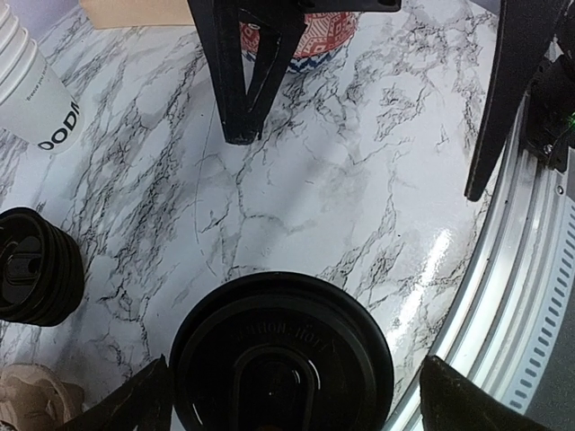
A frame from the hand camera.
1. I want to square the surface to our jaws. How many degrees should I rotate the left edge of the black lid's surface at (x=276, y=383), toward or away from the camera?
turn it toward the camera by 1 degree
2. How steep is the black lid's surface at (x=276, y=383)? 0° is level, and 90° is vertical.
6 degrees
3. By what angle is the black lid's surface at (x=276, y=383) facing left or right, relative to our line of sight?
left by 5 degrees
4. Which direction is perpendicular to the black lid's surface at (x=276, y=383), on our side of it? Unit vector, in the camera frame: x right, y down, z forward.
x=-0.05, y=-0.19, z=-0.98
